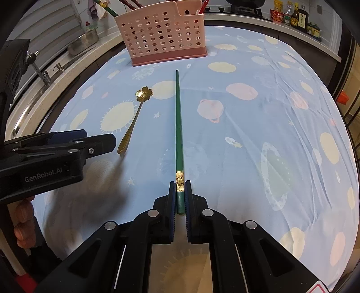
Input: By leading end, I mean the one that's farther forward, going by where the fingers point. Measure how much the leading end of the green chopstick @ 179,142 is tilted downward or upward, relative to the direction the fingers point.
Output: 44 deg up
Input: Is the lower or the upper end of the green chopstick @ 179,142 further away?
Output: Upper
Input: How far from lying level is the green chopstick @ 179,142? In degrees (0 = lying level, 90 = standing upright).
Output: 2 deg
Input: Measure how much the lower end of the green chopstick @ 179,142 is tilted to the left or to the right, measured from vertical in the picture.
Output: 1 deg right
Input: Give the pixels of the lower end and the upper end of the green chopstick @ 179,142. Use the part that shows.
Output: 180,214 and 177,69
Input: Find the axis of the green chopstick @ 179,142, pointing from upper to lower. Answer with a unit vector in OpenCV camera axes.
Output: (0.02, 0.84, -0.55)
